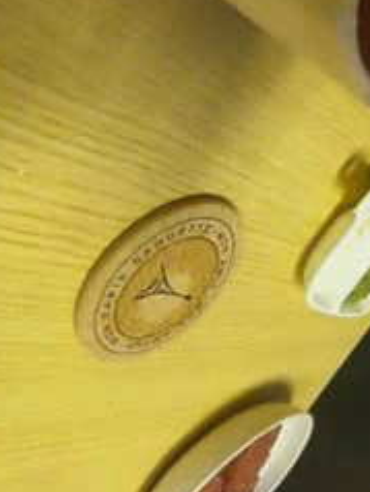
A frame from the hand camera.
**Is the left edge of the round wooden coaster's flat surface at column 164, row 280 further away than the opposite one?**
no

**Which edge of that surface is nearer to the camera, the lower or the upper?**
the upper edge

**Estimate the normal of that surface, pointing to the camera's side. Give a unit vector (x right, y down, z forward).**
(0.67, 0.51, -0.54)

